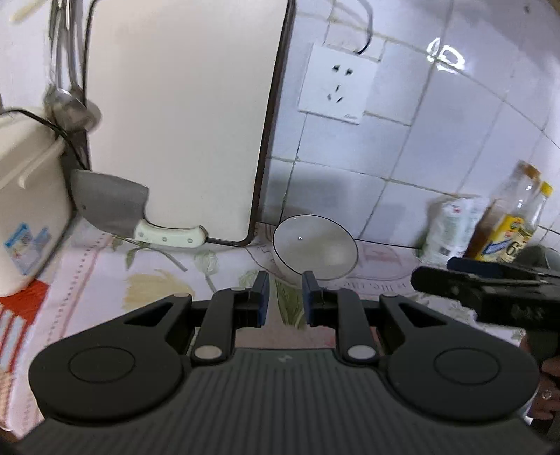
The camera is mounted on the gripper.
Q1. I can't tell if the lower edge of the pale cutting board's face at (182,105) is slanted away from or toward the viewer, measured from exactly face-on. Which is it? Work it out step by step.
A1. Normal (right, down, forward): (-0.01, 0.58, -0.82)
Result: away

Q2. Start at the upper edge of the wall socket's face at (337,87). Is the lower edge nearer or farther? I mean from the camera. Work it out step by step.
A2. Normal (right, down, forward): (-0.02, 0.68, -0.74)
Result: farther

